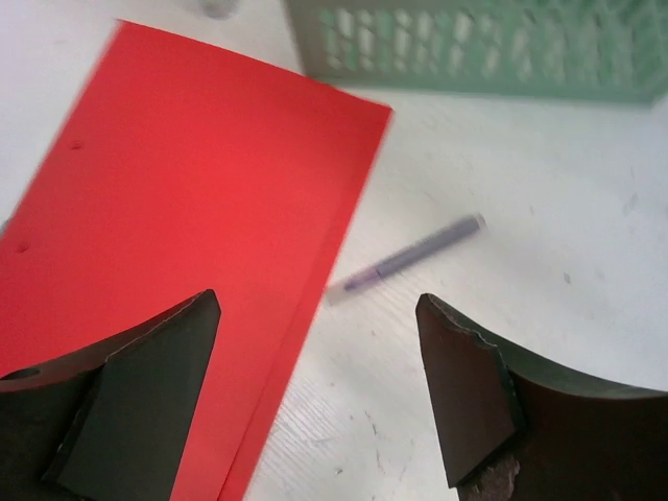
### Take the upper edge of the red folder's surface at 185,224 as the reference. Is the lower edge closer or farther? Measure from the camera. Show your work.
Normal (right, down, forward): (-0.05, -0.21, -0.98)
Result: Closer

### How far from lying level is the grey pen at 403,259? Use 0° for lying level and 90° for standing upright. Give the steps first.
Ends: right 483,218; left 327,298
Axis, left to right (right, down, forward): (0.89, -0.46, -0.01)
Up: (-0.07, -0.20, -0.98)
Result: 2 degrees

